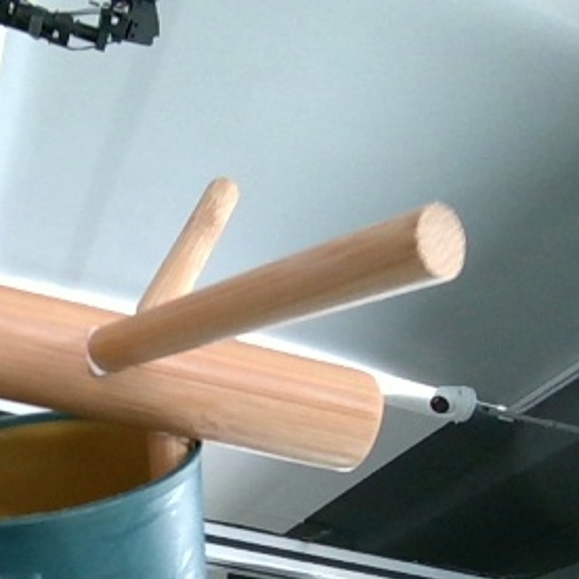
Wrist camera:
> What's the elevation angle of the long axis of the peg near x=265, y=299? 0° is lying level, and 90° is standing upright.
25 deg
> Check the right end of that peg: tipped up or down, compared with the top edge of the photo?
Up
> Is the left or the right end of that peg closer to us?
Right
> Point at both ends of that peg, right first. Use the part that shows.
x=465, y=236 and x=86, y=355
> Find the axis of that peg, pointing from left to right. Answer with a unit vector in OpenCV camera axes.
[0.76, -0.22, -0.61]
